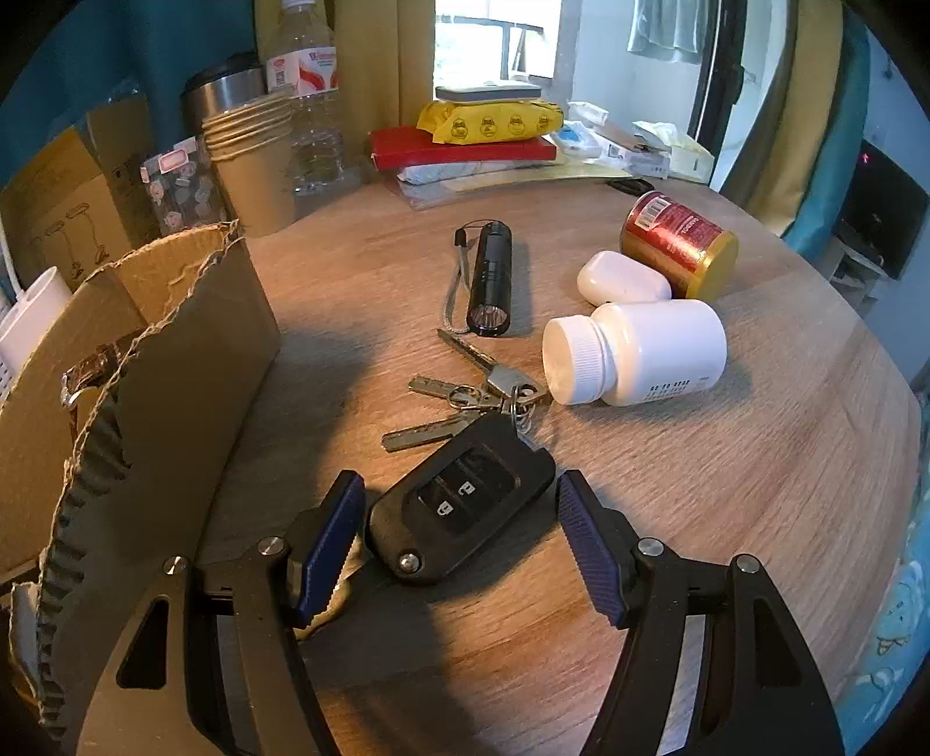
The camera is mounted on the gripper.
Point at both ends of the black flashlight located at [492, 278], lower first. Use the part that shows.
[488, 336] and [495, 220]
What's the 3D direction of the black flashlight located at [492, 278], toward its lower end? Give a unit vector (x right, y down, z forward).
[-0.10, 0.83, -0.54]
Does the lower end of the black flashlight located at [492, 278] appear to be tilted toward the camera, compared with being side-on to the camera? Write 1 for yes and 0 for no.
1
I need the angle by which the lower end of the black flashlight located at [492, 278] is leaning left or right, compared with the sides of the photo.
Left by 4°.
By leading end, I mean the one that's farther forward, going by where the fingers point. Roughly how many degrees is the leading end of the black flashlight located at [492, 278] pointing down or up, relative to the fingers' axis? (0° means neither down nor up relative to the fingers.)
Up by 43°.
